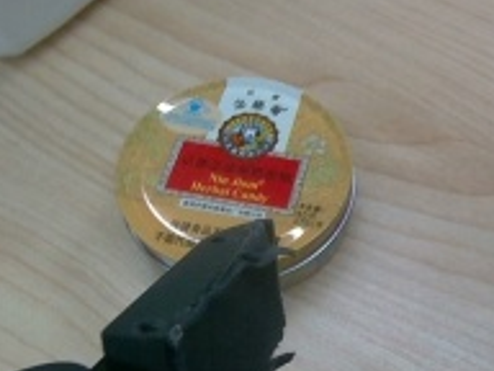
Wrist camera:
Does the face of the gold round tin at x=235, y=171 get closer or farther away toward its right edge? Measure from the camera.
Closer

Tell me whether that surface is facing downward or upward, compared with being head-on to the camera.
Up

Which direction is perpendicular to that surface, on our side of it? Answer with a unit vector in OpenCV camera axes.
(-0.15, -0.52, -0.84)

